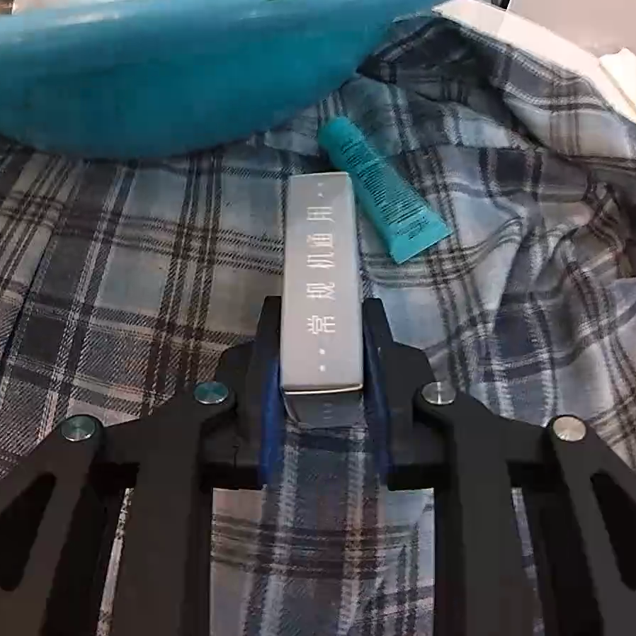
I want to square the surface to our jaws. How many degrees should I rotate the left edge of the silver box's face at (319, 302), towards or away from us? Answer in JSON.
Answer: {"turn": "towards", "degrees": 3}
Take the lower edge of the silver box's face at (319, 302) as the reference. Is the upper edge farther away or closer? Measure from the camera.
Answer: Farther away
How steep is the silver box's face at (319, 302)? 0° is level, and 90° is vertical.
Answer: 10 degrees
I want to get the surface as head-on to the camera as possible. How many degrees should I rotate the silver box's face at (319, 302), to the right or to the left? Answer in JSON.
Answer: {"turn": "right", "degrees": 2}
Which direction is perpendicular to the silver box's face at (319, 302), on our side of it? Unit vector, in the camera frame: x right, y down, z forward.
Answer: [-0.04, -0.37, -0.93]
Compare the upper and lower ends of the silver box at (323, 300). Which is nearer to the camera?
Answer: The lower end
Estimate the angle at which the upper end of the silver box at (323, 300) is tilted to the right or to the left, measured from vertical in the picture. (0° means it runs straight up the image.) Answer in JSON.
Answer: {"direction": "none", "degrees": 0}
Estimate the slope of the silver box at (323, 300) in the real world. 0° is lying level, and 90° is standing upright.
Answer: 6 degrees
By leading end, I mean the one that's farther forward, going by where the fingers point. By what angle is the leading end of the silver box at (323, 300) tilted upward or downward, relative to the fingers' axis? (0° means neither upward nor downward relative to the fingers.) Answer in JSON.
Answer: {"direction": "up", "degrees": 38}
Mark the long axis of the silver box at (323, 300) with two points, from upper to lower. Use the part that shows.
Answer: (322, 172) and (324, 426)
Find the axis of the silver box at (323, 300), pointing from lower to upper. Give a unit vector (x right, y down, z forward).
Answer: [0.00, -0.93, 0.37]
